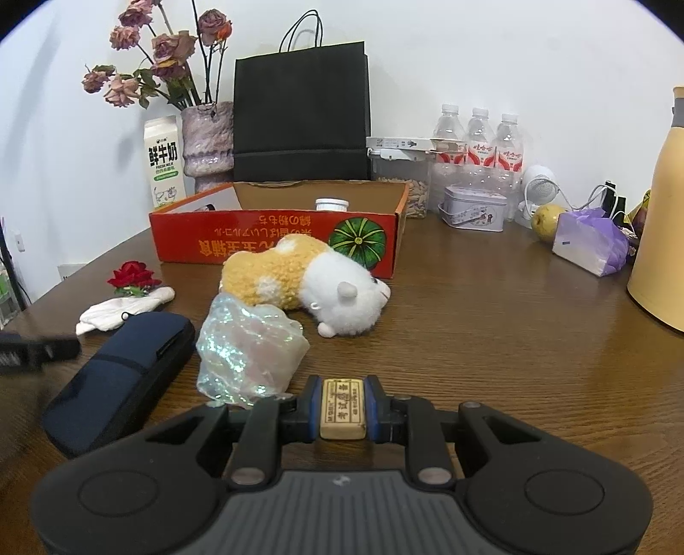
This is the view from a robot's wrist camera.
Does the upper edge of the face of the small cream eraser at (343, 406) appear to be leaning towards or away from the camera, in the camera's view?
away

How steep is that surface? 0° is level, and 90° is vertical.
10 degrees

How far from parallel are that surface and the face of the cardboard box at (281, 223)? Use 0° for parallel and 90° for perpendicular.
84 degrees

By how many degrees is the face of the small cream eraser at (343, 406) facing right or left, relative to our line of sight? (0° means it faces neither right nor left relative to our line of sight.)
right by 3 degrees

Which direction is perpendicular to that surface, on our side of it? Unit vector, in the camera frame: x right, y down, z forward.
(0.04, -0.82, -0.57)

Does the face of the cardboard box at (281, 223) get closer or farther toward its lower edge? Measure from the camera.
farther

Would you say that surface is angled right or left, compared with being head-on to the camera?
left

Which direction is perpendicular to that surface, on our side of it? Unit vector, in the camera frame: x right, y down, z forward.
(-0.23, 0.46, -0.86)

